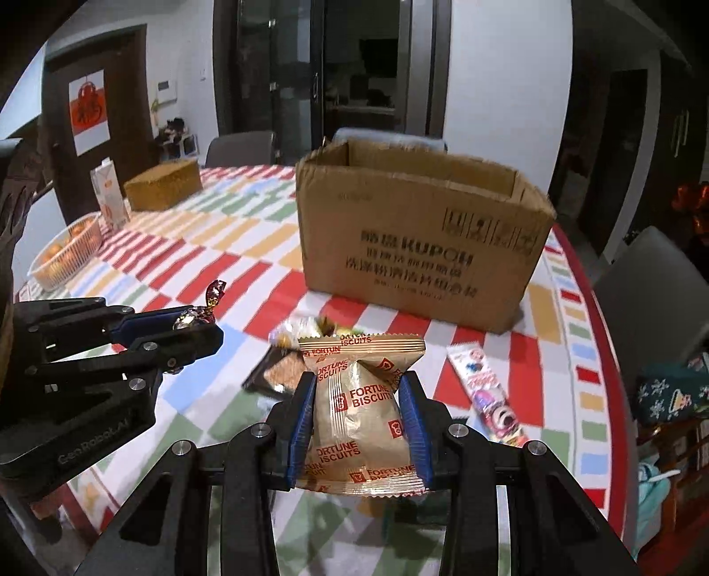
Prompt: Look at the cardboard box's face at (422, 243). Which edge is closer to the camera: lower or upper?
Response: the upper edge

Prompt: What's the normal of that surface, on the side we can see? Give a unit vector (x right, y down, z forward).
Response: [-0.33, 0.63, -0.70]

